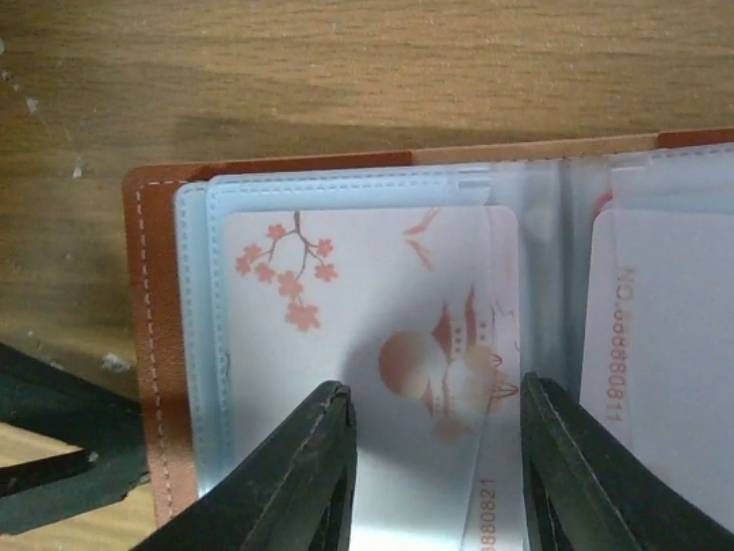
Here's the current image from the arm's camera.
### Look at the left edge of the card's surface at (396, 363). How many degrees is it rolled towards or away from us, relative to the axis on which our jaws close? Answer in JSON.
{"direction": "away", "degrees": 9}

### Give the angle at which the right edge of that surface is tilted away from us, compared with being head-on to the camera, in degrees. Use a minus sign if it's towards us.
-14

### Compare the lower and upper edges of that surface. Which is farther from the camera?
The lower edge.

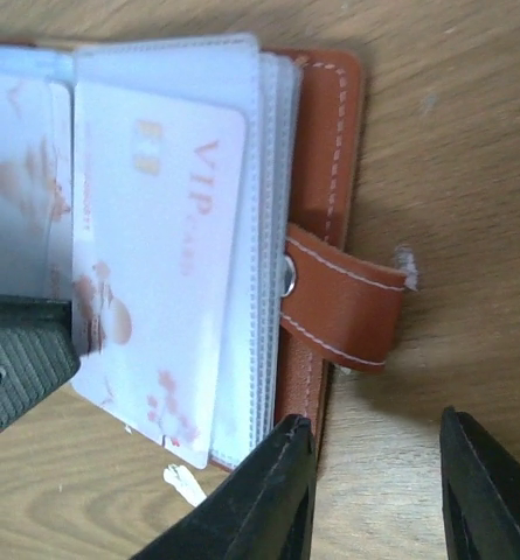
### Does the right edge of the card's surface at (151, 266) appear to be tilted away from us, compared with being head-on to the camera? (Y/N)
N

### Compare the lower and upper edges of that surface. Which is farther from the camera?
The lower edge.

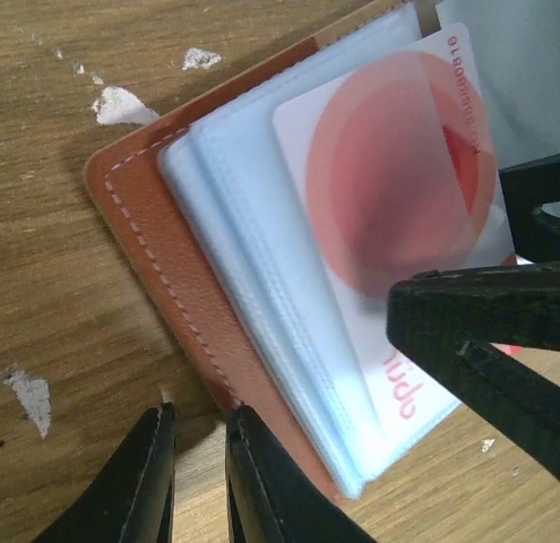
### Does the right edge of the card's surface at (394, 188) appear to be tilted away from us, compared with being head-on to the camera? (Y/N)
Y

